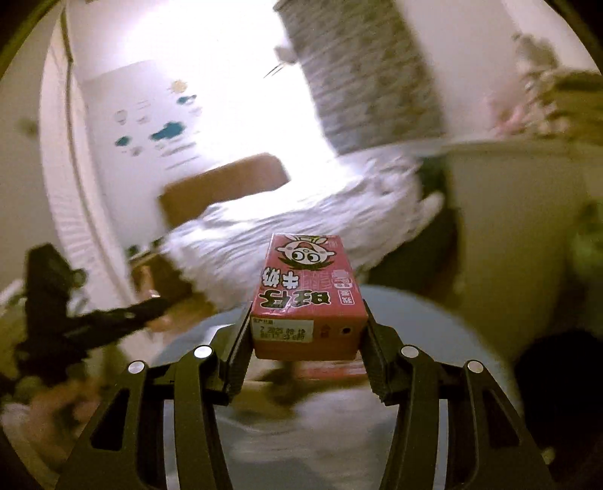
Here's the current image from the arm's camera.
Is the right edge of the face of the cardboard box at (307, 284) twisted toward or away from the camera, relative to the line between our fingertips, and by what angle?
Away by 6 degrees
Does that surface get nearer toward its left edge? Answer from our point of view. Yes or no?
Yes
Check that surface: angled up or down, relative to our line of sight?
Up
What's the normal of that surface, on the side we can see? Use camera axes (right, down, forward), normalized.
[0.10, -0.87, -0.48]
